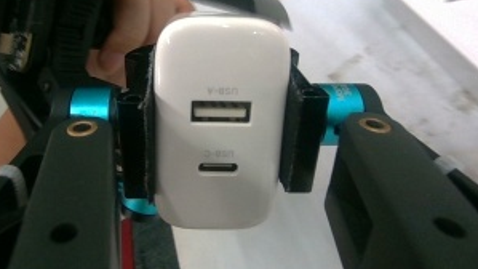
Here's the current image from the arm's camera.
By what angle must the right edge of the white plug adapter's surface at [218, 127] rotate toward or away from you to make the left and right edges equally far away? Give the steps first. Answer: Normal (right, down, forward): (0.15, 0.33, -0.93)
Result: turn it toward me by 6 deg
